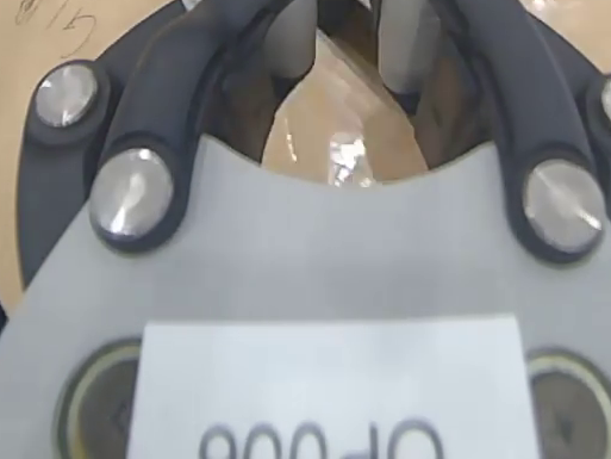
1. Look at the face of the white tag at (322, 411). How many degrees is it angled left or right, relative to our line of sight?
2 degrees left
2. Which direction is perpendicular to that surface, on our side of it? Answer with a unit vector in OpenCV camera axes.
[-0.06, -0.21, -0.98]
